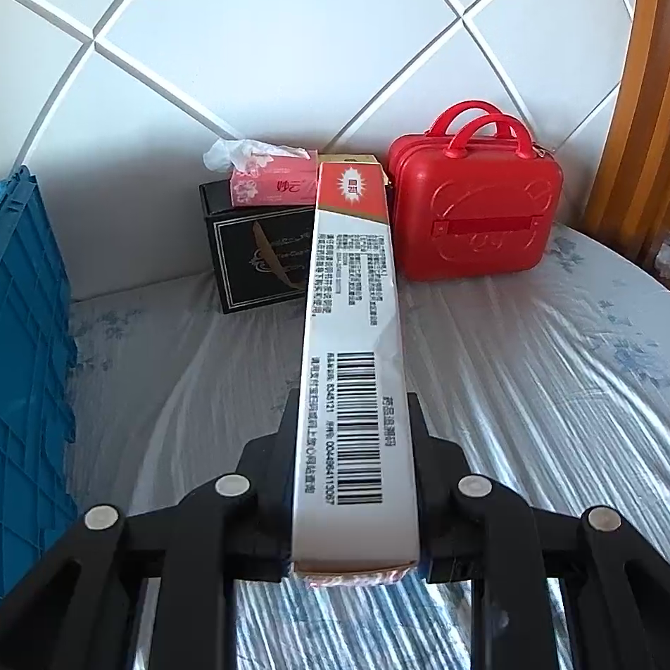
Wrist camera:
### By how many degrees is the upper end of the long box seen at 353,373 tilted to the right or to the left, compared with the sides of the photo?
1 degree left.

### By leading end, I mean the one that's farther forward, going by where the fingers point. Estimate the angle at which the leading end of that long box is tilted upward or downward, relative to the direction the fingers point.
31 degrees up.

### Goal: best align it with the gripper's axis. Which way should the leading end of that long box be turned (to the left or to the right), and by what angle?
0 degrees.

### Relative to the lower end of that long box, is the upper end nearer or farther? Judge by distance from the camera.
Farther.

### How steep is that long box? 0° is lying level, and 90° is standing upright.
6 degrees.

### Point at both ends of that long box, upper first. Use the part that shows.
350,161 and 355,583

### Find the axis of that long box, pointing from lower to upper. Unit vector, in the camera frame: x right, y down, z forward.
[0.02, -0.79, 0.62]

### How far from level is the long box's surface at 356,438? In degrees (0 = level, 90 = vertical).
6 degrees.

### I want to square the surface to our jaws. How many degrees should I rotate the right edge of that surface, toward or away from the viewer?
Turn it 1 degree away from the viewer.

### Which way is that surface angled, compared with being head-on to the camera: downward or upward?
Up.

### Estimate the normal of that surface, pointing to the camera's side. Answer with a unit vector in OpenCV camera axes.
[-0.03, -0.62, -0.78]

